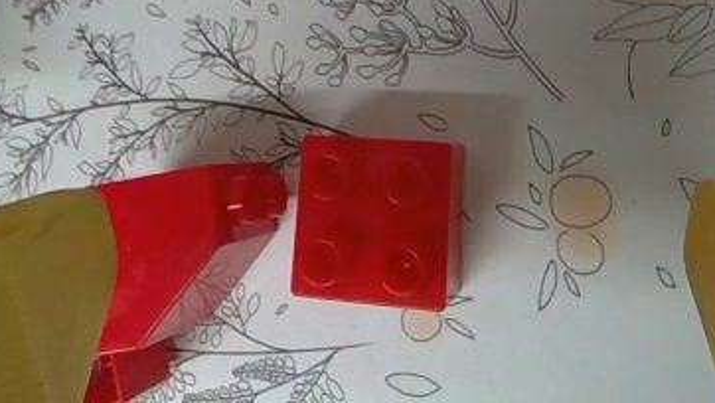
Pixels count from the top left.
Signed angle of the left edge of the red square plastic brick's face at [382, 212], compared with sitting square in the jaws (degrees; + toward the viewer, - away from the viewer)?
-10
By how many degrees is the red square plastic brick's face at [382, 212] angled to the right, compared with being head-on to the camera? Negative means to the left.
-11
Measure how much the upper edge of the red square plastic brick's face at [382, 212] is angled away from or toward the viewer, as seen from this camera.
toward by 4°
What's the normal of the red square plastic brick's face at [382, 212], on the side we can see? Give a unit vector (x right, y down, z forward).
(-0.22, 0.06, -0.97)
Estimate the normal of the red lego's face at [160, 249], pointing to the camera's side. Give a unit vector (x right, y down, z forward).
(-0.22, 0.08, -0.97)
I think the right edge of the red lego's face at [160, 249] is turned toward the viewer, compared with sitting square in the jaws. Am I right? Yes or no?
yes
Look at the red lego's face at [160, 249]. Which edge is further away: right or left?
left
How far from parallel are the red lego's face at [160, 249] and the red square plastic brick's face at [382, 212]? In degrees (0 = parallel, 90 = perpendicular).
1°
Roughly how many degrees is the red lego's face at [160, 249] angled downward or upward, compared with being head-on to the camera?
down by 7°
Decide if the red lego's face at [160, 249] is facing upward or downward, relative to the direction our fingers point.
up
